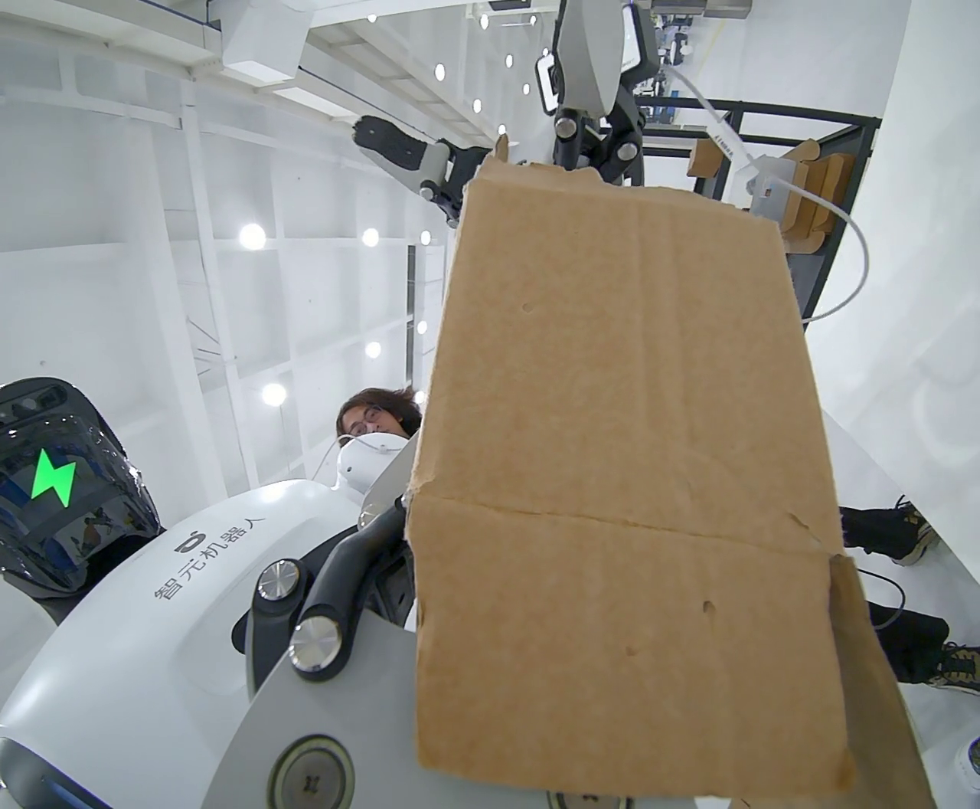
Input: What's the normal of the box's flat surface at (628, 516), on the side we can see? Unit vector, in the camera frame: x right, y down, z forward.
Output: [0.00, -0.29, -0.96]
